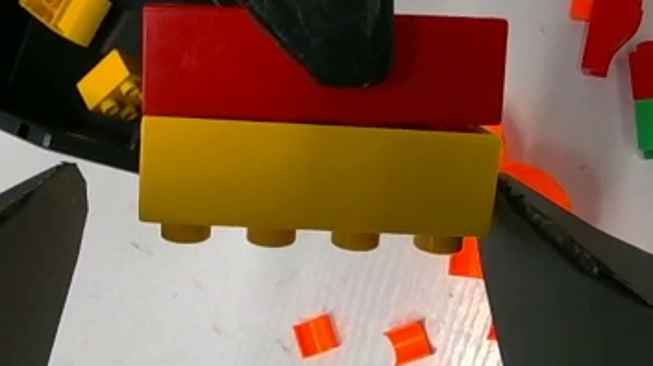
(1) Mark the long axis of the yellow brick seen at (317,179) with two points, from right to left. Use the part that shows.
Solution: (497,189) and (139,170)
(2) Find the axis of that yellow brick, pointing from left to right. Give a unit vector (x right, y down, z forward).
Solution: (1.00, 0.05, 0.00)
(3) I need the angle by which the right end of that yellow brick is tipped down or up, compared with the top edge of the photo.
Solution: 3° down
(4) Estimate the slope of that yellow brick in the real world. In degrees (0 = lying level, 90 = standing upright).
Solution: 25°
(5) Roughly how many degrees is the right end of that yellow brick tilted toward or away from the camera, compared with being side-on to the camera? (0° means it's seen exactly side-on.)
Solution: 1° toward the camera
